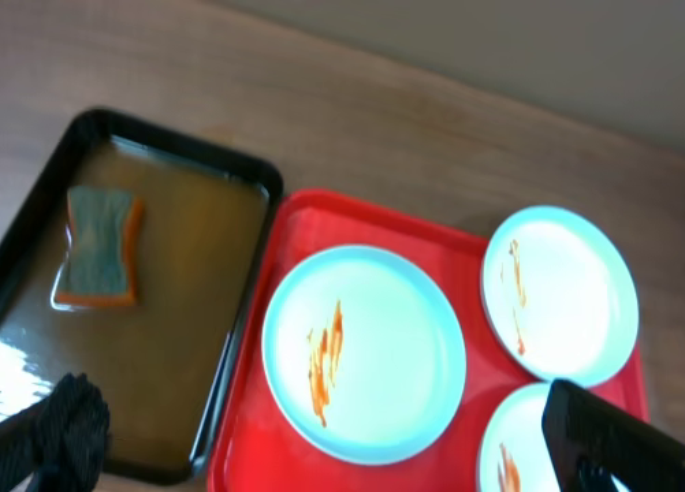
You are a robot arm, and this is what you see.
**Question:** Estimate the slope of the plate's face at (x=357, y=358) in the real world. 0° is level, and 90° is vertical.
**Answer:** 2 deg

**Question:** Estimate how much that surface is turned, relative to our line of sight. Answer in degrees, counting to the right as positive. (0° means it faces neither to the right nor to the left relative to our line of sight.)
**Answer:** 20

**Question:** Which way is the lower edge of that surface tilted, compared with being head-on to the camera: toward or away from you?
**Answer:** Toward me

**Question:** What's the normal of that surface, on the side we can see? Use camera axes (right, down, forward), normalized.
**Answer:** [0.31, -0.38, -0.87]

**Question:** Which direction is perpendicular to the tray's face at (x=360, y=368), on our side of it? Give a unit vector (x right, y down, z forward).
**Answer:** [0.30, -0.39, -0.87]

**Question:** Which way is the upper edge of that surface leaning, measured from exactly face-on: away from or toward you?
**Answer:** Away from me

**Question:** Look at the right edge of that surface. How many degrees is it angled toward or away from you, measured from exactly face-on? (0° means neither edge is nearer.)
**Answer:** 20 deg away from me

